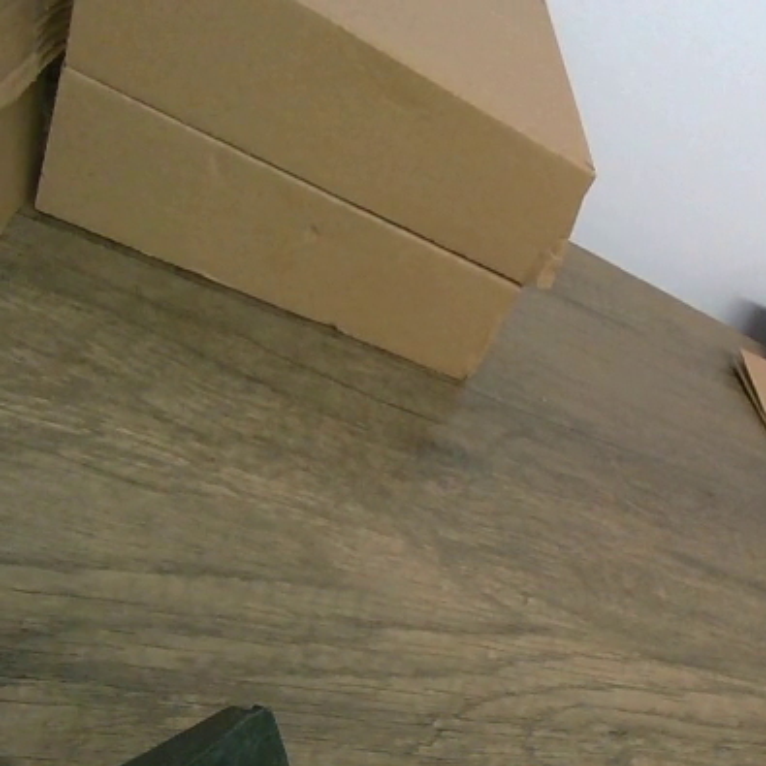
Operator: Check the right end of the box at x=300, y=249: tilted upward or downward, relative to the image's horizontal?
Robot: down
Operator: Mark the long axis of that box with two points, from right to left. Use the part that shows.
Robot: x=500, y=334 and x=40, y=139
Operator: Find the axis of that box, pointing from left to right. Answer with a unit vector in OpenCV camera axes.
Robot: [0.93, 0.34, 0.17]
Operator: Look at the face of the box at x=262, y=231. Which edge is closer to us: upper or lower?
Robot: upper
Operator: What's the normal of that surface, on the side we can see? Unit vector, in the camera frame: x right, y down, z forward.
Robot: [-0.10, 0.66, -0.75]
